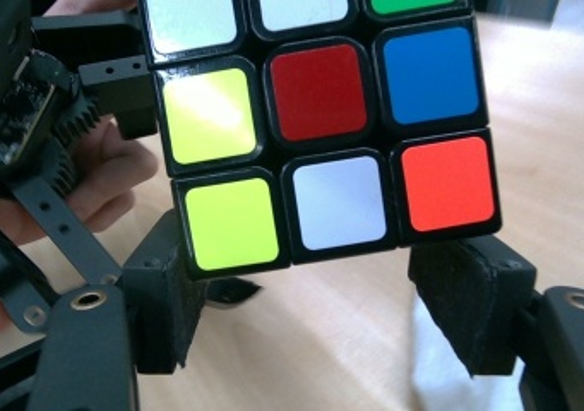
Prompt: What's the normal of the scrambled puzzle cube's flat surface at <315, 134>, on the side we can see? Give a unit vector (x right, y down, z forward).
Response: (-0.02, 0.16, -0.99)

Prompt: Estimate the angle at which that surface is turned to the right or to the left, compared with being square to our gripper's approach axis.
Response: to the left by 4°

